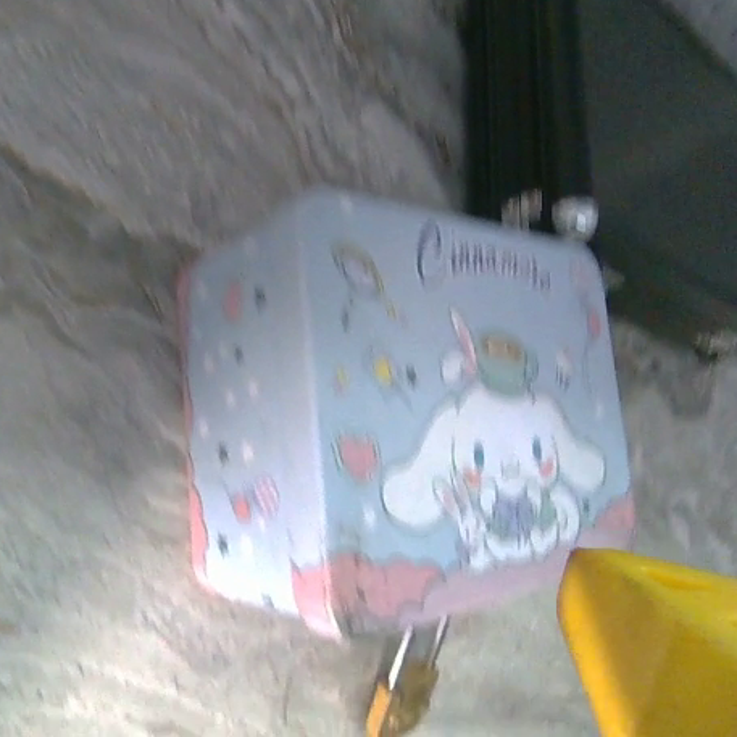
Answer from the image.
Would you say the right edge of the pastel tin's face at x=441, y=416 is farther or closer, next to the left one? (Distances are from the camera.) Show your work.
Normal (right, down, forward): (0.72, -0.12, -0.69)
Result: farther
